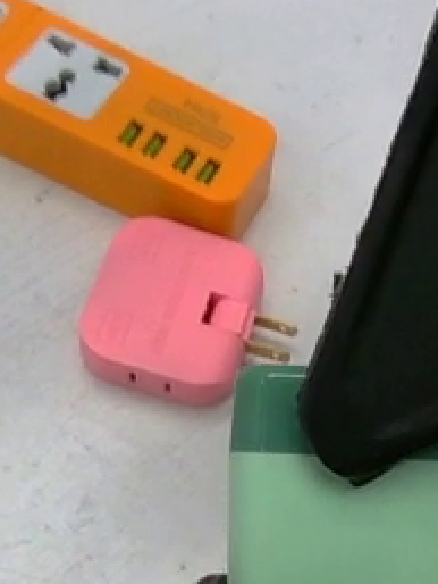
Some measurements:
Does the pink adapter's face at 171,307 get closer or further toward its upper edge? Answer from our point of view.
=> further
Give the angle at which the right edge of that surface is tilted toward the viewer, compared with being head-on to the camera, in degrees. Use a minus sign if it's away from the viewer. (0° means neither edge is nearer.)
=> -4
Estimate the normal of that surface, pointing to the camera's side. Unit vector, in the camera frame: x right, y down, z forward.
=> x=0.11, y=-0.57, z=-0.81
